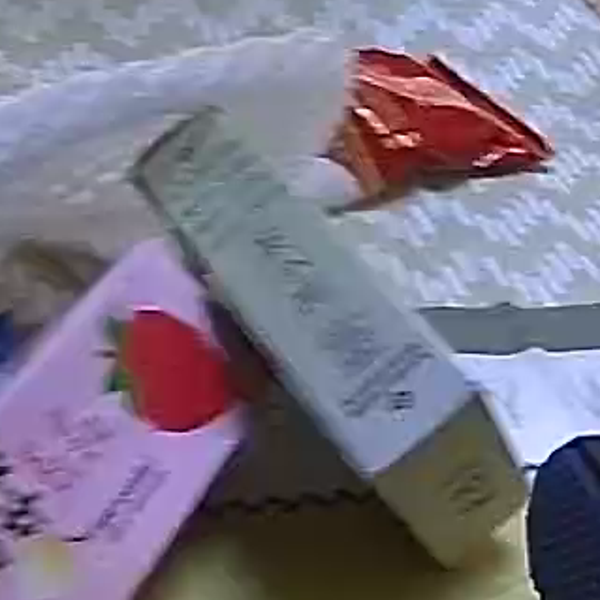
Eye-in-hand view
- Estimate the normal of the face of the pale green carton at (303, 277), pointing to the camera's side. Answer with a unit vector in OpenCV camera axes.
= (-0.26, -0.49, -0.83)
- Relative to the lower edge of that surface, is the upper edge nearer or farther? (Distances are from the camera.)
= farther
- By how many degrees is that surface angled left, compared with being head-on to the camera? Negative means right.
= 18
